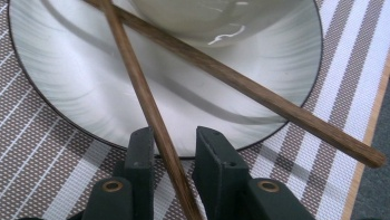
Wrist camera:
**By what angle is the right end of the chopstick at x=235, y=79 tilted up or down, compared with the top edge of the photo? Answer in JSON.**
{"direction": "down", "degrees": 30}

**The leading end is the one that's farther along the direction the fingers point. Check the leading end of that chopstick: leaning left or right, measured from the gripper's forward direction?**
Left

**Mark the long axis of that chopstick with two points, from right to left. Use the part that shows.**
x=383, y=164 and x=113, y=10

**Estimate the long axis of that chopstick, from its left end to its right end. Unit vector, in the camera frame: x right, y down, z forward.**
x=0.85, y=0.52, z=-0.02

